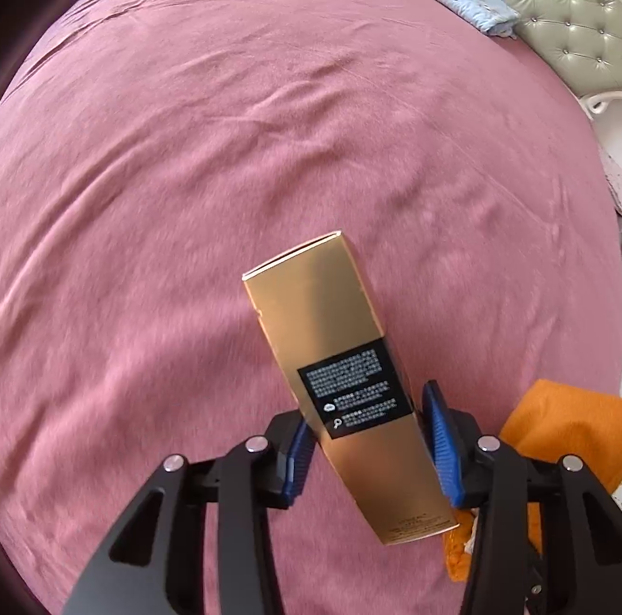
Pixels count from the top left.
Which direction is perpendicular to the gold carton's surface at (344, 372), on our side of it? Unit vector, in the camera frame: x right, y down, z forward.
x=-0.16, y=0.11, z=-0.98
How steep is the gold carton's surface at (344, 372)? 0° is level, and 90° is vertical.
30 degrees
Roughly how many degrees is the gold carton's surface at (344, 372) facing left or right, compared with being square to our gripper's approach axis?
right by 2 degrees
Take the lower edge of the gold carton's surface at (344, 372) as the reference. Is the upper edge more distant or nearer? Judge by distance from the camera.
nearer
